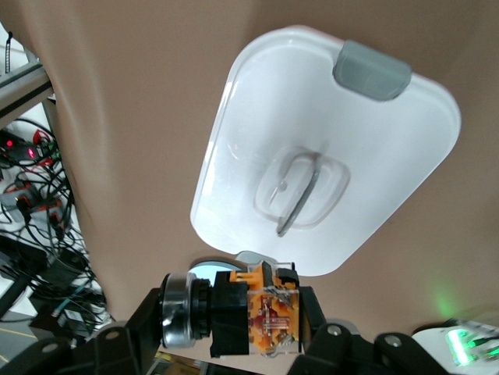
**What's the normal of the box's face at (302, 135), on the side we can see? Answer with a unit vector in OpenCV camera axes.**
(-0.15, 0.66, -0.73)

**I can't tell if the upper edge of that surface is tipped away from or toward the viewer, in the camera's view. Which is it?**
toward the viewer

